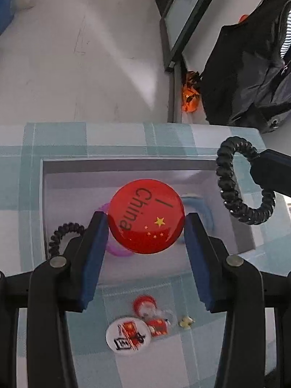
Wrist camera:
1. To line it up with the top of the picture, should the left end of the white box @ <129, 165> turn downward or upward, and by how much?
turn it 1° upward
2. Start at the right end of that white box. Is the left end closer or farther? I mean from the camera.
closer
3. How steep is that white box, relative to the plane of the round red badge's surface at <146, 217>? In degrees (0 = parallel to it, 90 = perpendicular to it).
21°
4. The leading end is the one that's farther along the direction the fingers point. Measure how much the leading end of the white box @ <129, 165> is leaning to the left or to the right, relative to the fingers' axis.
71° to the right
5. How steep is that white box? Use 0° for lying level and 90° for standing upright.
1°
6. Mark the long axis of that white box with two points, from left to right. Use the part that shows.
<42, 167> and <216, 163>
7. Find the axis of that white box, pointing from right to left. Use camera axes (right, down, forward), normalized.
x=-0.94, y=0.06, z=-0.33
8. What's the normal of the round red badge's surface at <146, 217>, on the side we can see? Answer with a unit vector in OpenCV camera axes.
x=-0.05, y=-0.26, z=-0.96
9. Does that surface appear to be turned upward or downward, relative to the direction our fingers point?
upward
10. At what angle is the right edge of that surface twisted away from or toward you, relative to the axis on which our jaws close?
4° toward me
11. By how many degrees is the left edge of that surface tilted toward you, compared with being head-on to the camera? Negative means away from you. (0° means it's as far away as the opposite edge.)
-3
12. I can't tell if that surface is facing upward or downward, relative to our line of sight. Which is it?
upward
